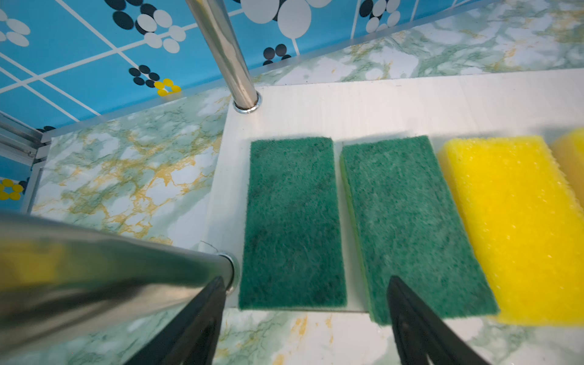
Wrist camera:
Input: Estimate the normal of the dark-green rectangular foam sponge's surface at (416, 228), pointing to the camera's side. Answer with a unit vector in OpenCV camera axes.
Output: x=-0.14, y=-0.38, z=-0.91
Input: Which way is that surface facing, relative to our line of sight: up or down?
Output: Up
